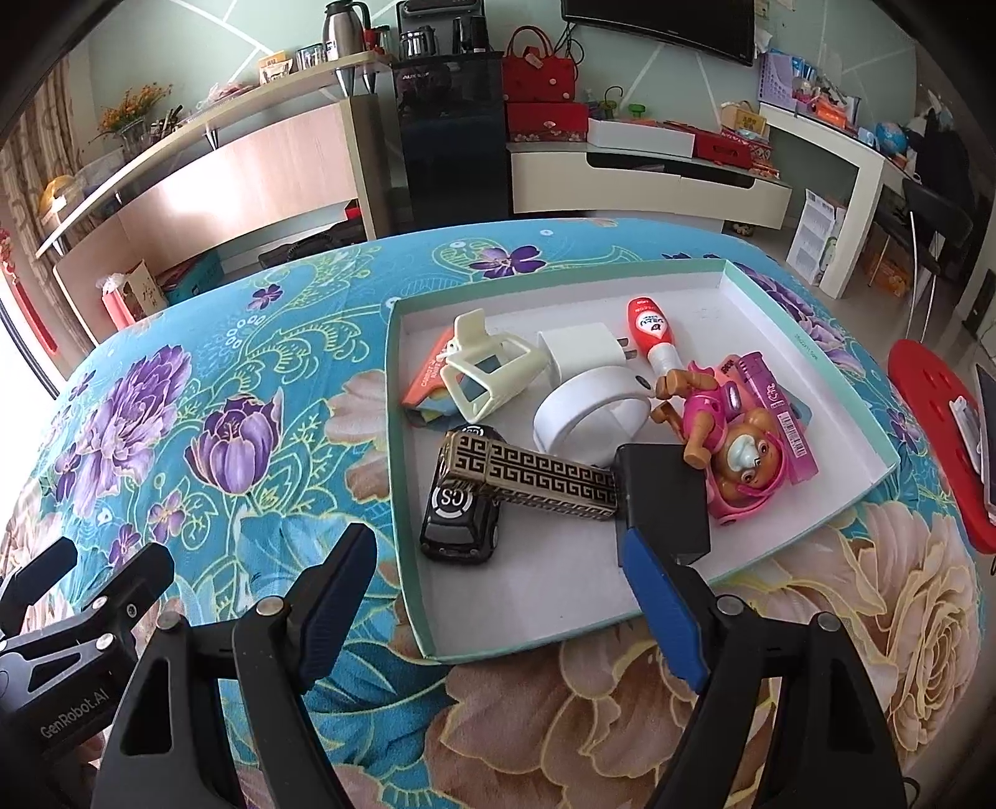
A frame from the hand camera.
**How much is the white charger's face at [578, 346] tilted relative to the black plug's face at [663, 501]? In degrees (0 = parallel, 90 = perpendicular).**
8°

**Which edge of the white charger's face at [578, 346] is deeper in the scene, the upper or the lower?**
the upper edge

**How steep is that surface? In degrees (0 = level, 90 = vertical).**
1°

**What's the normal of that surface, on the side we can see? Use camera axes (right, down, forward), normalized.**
[-0.08, -0.64, -0.77]

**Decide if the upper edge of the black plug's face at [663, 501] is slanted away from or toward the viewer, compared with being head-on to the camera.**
away from the viewer

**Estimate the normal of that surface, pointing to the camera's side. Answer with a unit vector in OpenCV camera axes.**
[-0.06, -0.53, -0.85]

